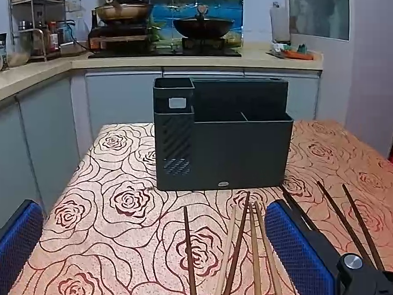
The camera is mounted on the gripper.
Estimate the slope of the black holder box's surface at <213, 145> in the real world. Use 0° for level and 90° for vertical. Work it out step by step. Normal (right, down, forward): [0.07, 0.43, -0.90]
Up: [0.02, -0.91, -0.42]
Result: 90 degrees.
